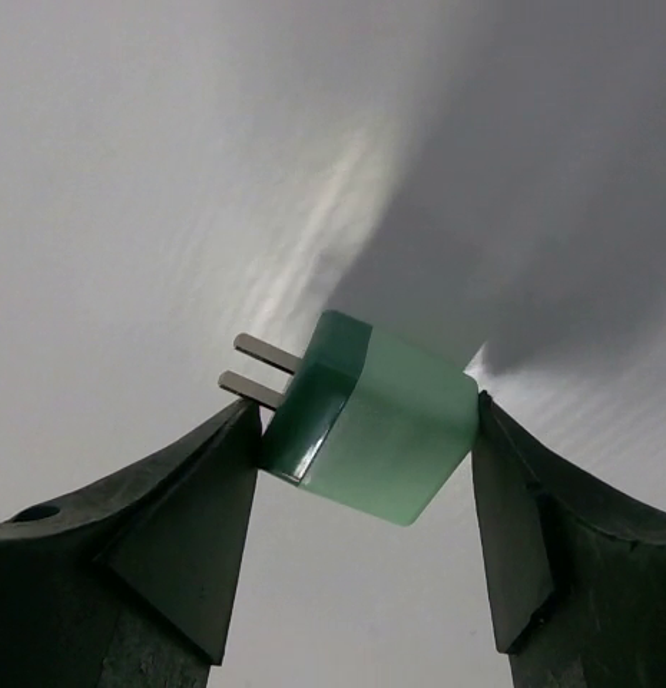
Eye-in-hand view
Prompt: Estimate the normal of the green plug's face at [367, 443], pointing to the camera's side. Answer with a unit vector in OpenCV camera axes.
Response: x=-0.13, y=0.45, z=-0.88

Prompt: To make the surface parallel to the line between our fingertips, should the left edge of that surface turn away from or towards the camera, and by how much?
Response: turn it towards the camera by 2 degrees

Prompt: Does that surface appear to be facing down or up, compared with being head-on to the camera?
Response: down

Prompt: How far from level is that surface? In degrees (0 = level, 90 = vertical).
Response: 11 degrees

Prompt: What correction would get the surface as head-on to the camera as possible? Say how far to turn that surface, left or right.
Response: turn it right by 5 degrees

